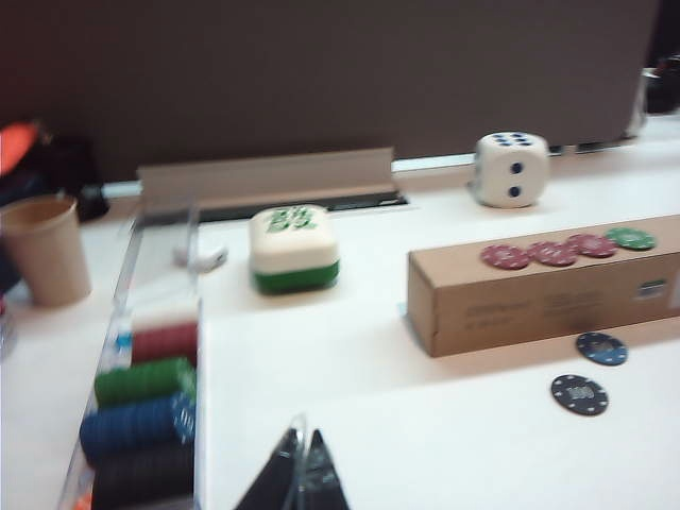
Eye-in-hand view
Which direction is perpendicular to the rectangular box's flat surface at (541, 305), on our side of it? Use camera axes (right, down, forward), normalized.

x=0.19, y=0.43, z=-0.88

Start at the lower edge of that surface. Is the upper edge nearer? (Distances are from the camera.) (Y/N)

Y

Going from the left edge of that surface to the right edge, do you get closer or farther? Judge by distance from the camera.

Farther

